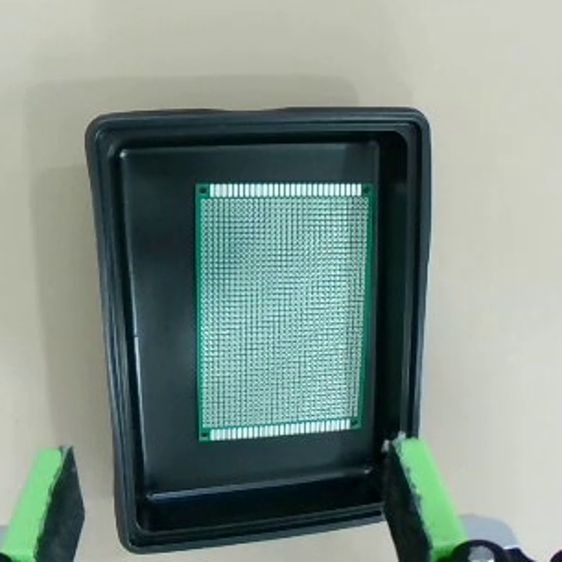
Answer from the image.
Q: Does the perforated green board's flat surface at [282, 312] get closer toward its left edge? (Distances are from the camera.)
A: Yes.
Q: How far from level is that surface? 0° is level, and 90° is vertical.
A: 1°.
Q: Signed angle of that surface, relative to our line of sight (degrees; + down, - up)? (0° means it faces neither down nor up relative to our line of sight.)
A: 16
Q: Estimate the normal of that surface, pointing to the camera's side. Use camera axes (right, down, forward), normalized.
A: x=0.22, y=0.23, z=-0.95
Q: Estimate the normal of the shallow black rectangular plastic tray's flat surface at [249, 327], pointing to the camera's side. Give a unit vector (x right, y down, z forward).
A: x=0.22, y=0.23, z=-0.95
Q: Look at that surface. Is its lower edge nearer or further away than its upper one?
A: Further away.
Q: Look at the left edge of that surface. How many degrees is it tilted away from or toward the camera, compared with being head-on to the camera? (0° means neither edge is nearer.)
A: 11° toward.
